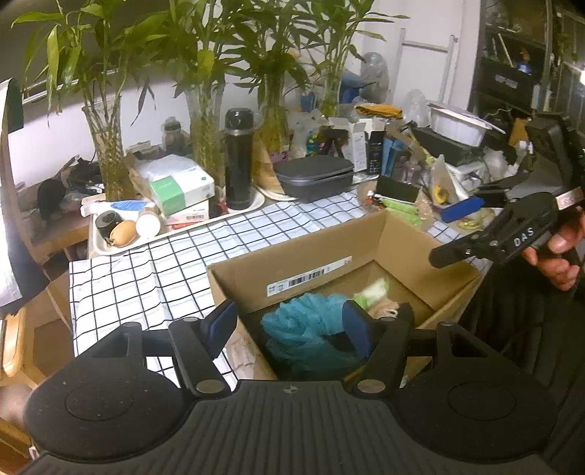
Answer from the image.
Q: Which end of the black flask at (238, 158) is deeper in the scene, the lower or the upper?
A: Lower.
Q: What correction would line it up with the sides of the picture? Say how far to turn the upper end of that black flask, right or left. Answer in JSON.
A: {"turn": "none", "degrees": 0}
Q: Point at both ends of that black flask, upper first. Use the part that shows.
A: (239, 108) and (238, 209)
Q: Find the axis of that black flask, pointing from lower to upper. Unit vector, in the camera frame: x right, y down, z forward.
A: [0.09, -0.80, -0.60]
